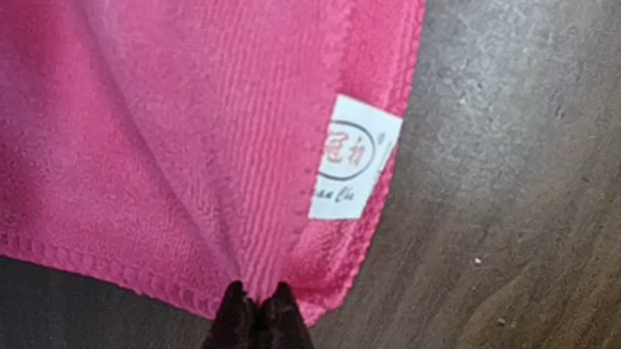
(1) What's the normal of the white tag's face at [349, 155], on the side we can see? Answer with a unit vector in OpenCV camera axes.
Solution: x=0.45, y=0.38, z=-0.81
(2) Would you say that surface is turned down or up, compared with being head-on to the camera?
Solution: down
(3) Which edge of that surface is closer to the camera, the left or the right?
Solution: the left edge
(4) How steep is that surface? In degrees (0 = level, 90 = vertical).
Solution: 25 deg
